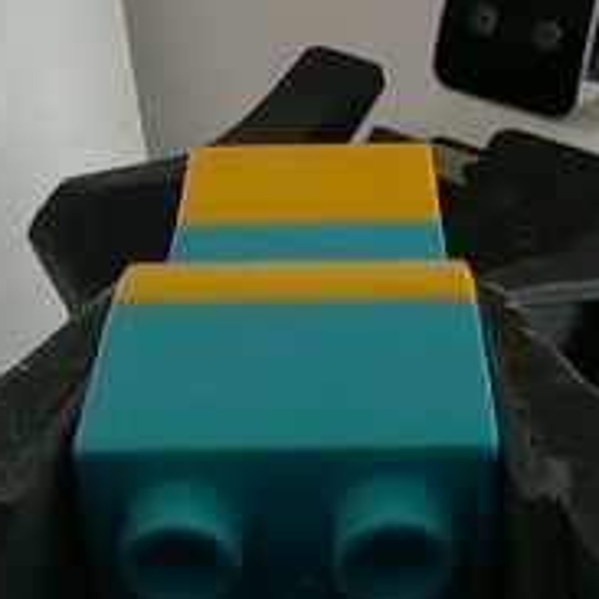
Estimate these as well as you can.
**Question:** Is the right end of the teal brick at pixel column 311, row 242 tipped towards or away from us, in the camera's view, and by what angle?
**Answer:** 1 degree away

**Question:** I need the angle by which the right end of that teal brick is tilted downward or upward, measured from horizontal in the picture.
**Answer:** 1 degree up

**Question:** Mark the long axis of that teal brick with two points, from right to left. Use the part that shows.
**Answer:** column 446, row 240 and column 175, row 245

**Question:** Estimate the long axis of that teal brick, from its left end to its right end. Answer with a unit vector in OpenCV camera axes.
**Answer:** [1.00, -0.02, 0.01]

